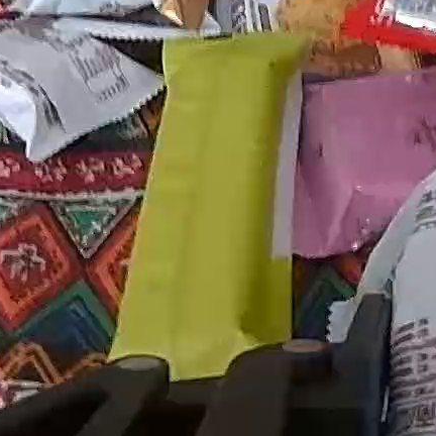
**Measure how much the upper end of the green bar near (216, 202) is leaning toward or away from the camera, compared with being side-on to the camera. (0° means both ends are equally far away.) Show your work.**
Ends: upper (246, 21); lower (194, 383)
Axis, lower to upper (right, down, forward): (0.11, -0.78, 0.61)
Result: Away by 42°.

